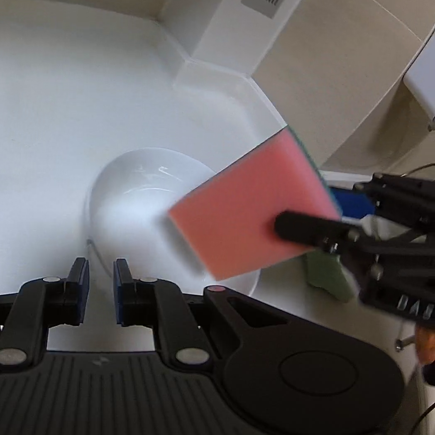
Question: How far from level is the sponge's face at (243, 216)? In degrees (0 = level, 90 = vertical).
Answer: 86 degrees

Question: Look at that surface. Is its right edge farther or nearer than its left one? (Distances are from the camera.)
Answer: Nearer

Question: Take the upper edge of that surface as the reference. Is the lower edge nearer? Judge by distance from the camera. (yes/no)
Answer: No

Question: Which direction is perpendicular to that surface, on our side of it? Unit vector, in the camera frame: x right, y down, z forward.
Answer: x=-0.46, y=0.36, z=-0.81

